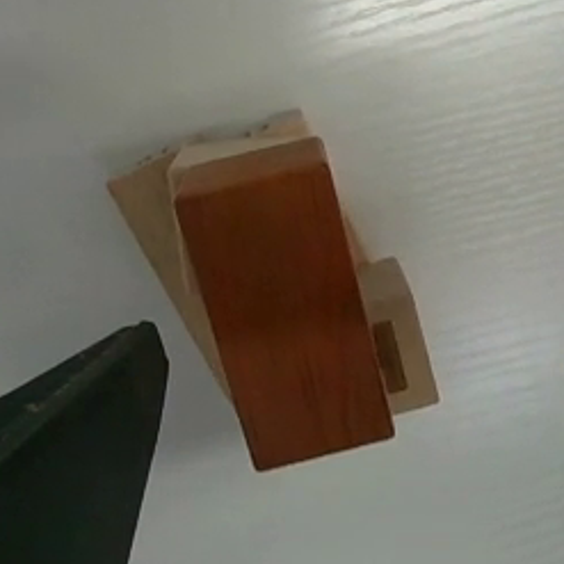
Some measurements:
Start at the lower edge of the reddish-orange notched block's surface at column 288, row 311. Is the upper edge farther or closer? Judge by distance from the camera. closer
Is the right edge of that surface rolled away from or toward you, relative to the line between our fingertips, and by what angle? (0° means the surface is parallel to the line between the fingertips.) away by 7°
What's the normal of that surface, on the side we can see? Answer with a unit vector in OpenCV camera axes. x=-0.01, y=0.29, z=-0.96
